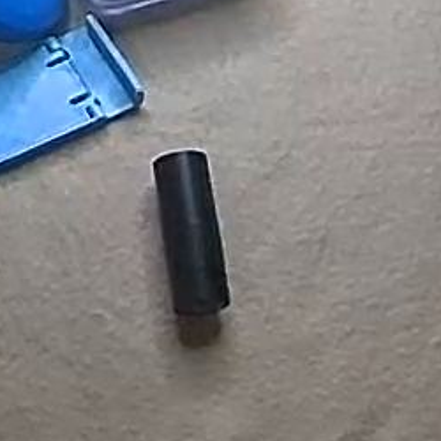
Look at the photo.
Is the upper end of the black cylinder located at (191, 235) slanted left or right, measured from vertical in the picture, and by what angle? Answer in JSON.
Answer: {"direction": "left", "degrees": 9}
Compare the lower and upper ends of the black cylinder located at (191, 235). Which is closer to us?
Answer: lower
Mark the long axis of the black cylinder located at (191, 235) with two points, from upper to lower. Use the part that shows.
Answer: (178, 151) and (204, 318)
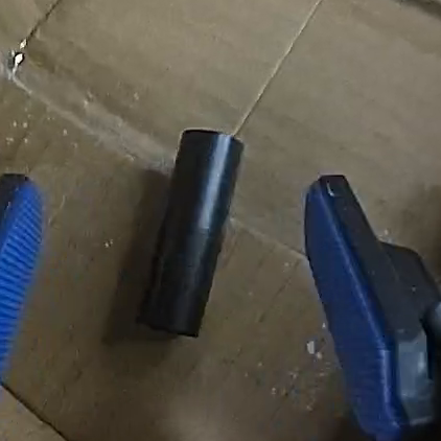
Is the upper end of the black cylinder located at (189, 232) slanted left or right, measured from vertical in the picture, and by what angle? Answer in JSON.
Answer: {"direction": "right", "degrees": 13}
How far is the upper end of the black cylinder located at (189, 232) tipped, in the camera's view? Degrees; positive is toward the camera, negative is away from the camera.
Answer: -1
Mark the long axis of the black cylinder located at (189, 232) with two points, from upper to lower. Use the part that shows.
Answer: (212, 130) and (165, 333)
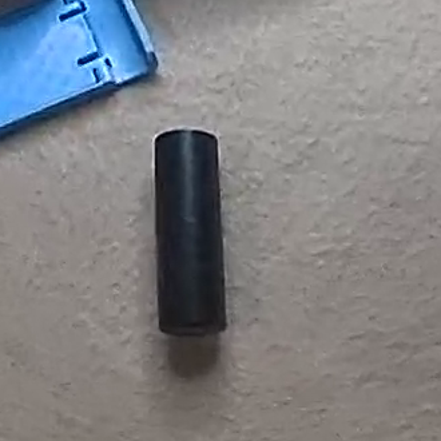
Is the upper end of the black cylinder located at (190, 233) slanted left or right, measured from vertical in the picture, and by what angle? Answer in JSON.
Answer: {"direction": "left", "degrees": 1}
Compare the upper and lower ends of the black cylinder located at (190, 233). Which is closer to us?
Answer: lower
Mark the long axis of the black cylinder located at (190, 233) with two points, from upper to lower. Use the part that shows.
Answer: (188, 130) and (193, 336)
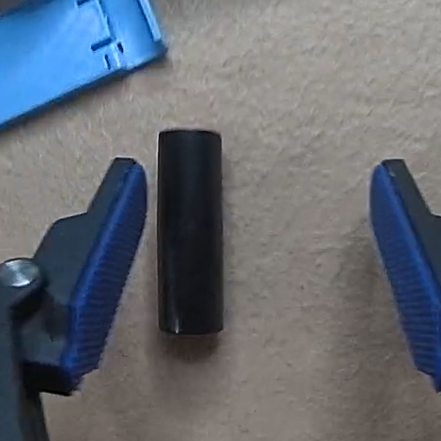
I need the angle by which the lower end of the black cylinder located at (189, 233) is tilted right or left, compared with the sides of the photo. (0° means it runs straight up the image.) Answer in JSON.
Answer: {"direction": "right", "degrees": 2}
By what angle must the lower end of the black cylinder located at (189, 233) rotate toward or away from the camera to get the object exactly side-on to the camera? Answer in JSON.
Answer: {"turn": "toward", "degrees": 1}
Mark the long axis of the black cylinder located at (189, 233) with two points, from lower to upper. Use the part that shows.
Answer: (194, 335) and (187, 129)
